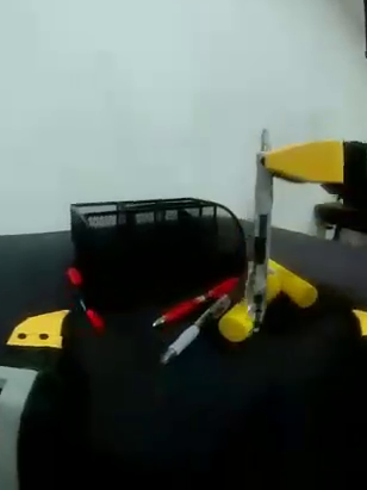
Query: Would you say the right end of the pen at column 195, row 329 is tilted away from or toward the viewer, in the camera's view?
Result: away
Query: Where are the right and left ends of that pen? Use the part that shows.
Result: column 228, row 295 and column 160, row 361
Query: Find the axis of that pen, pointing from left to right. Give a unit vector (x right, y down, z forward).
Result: x=0.53, y=-0.22, z=0.82
